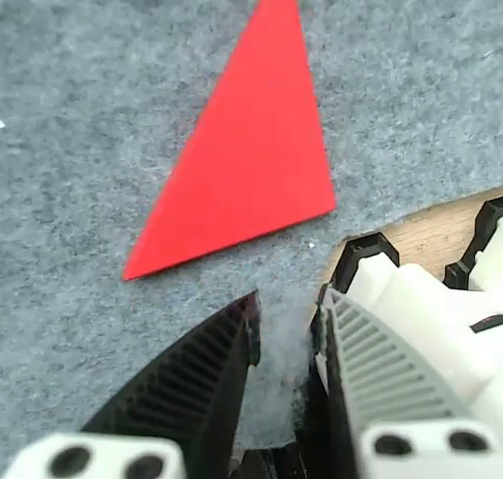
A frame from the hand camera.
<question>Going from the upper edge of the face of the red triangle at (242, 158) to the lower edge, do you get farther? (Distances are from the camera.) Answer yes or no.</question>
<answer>yes</answer>
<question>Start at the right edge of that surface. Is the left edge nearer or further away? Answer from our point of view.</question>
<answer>nearer</answer>
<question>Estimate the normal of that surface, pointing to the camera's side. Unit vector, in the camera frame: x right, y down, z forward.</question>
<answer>x=0.16, y=0.44, z=-0.88</answer>
